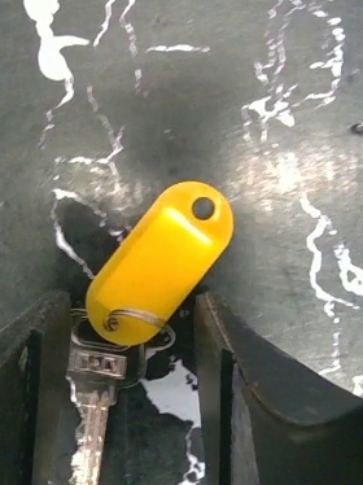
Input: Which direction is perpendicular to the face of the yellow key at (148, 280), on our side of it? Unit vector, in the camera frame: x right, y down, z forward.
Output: x=-0.01, y=0.34, z=-0.94
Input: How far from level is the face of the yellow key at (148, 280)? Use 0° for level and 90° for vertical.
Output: 13°.
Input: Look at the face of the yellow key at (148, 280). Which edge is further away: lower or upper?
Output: The lower edge.
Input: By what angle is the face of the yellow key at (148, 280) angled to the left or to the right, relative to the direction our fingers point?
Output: 4° to the left.
